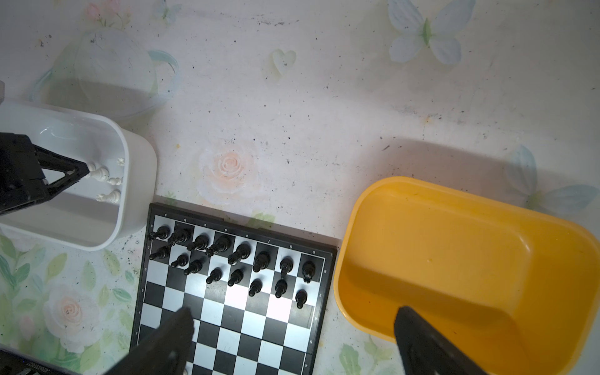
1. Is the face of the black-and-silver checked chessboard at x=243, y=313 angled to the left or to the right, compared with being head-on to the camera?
Left.
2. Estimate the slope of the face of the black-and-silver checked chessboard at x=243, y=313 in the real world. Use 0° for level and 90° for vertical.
0 degrees.
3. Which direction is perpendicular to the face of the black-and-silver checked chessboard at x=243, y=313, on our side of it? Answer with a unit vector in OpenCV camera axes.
x=-0.10, y=0.00, z=-0.99
